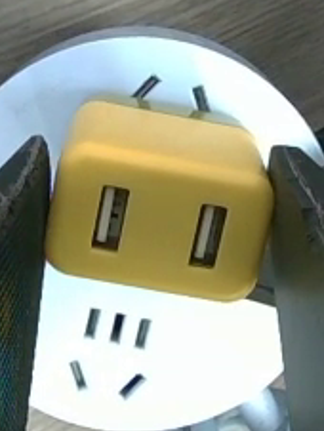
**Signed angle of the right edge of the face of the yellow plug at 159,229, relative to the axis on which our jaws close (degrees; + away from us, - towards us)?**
3

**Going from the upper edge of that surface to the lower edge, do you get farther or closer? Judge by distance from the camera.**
Farther.

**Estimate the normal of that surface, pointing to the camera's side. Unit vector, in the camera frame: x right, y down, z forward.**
(0.04, 0.33, -0.94)

